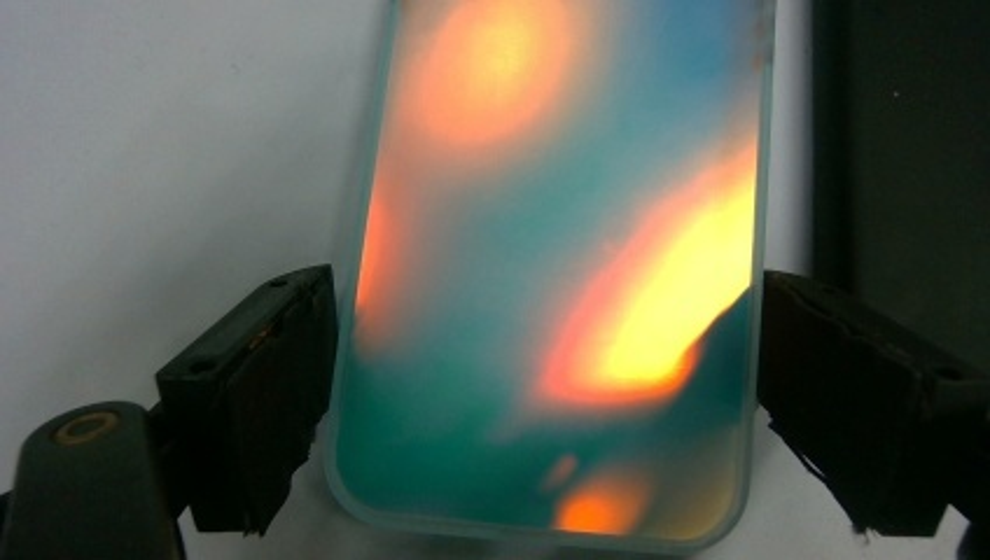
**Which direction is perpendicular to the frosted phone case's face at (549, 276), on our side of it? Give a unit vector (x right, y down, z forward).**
[-0.01, -0.11, -0.99]

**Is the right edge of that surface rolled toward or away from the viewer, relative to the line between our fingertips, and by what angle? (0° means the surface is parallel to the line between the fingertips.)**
0°

